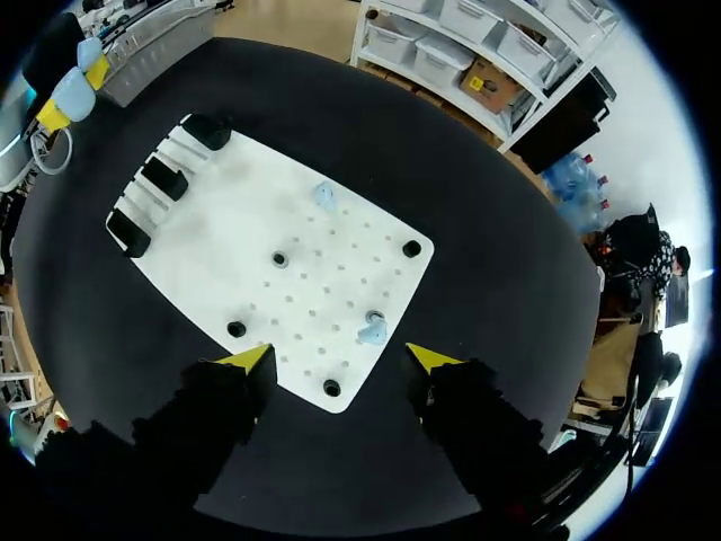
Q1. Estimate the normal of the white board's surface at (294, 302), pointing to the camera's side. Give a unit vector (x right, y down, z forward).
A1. (0.19, -0.17, -0.97)

